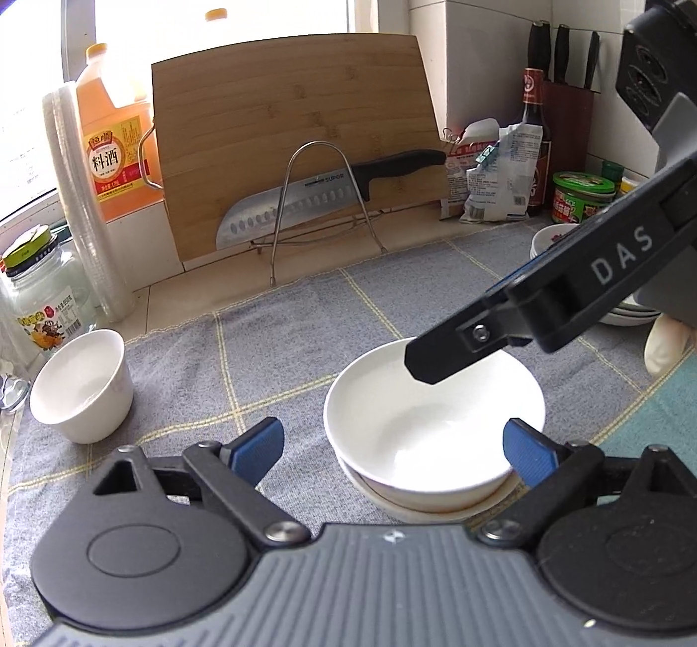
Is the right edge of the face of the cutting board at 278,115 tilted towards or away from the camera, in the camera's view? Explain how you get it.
Normal (right, down, forward): (0.32, 0.19, -0.93)
Result: away

